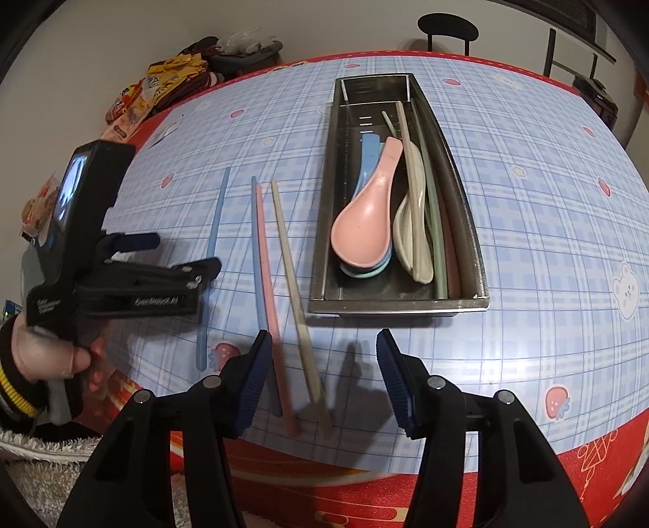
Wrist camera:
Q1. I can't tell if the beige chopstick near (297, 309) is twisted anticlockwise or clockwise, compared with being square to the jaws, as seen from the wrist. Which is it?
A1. anticlockwise

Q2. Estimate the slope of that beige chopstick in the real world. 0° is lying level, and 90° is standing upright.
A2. 1°

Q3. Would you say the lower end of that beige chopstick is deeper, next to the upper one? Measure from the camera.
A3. nope

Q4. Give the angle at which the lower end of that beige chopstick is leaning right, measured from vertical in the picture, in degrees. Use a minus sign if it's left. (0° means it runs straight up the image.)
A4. 12

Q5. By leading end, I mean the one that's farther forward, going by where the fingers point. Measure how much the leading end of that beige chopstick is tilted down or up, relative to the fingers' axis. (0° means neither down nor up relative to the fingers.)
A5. 48° up

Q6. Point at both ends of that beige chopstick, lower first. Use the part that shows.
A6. (327, 436) and (273, 179)

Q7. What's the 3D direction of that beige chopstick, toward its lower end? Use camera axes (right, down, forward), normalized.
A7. (0.23, 0.86, -0.46)

